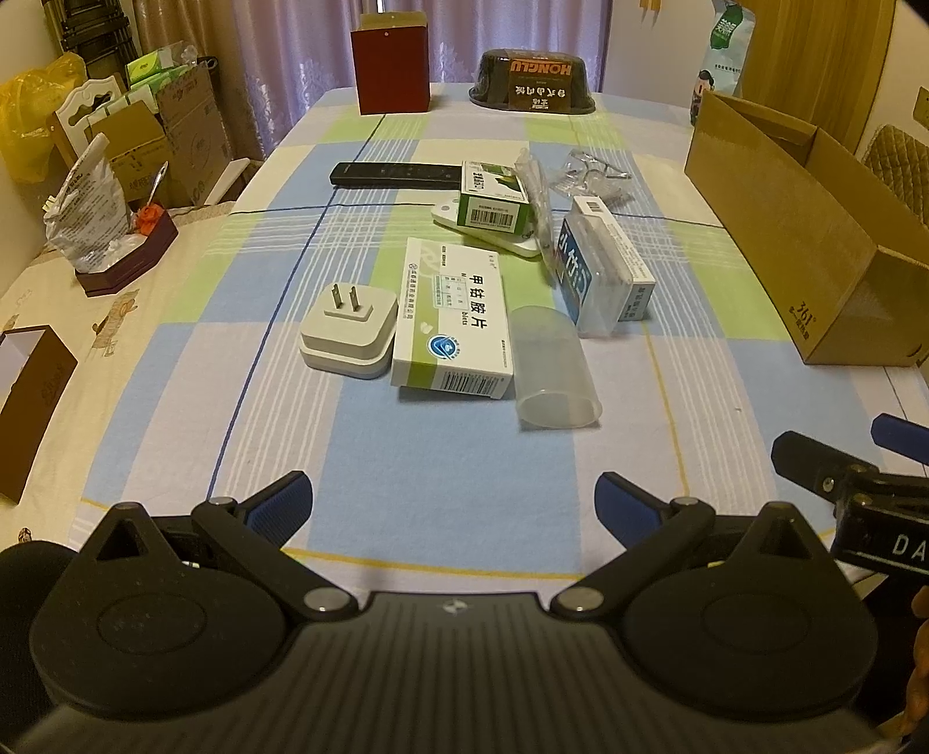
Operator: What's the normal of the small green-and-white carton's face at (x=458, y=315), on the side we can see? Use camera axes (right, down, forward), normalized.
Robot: x=0.22, y=-0.59, z=-0.78
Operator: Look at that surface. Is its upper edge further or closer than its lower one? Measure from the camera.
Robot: Further.
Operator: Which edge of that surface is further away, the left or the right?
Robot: The right edge.
